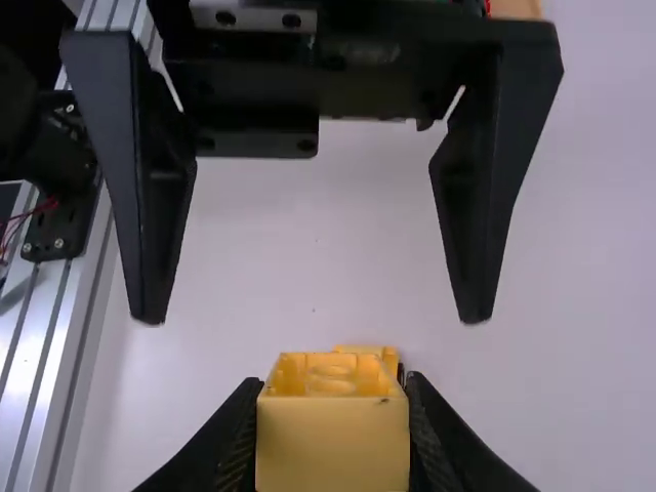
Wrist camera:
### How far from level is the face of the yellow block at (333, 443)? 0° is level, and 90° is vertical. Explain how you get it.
Normal (right, down, forward): x=0.01, y=-0.03, z=-1.00
Up: x=-0.25, y=-0.39, z=-0.89
Result: 26°

